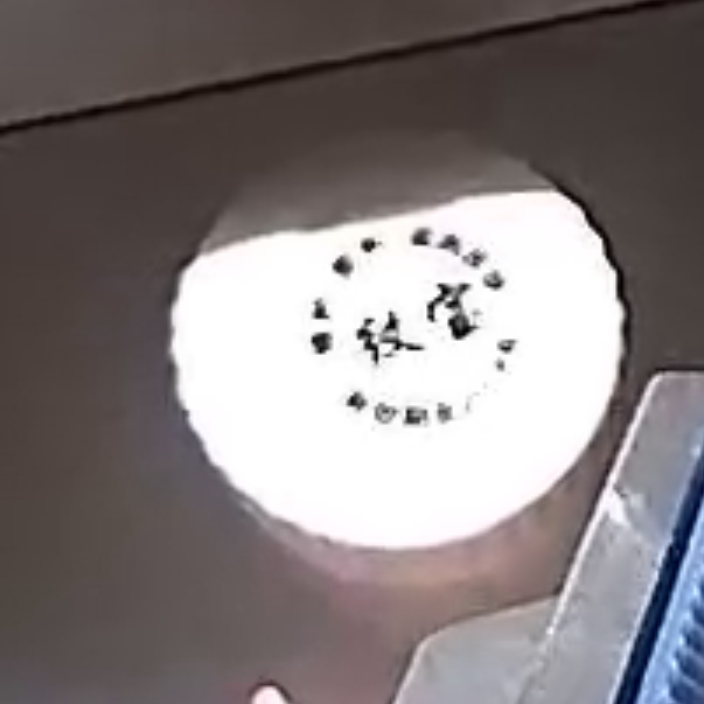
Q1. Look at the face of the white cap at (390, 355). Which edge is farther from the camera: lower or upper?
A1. The upper edge

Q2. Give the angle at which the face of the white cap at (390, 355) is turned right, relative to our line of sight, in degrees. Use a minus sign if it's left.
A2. -4

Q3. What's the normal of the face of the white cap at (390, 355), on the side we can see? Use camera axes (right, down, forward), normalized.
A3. x=-0.09, y=-0.32, z=-0.94

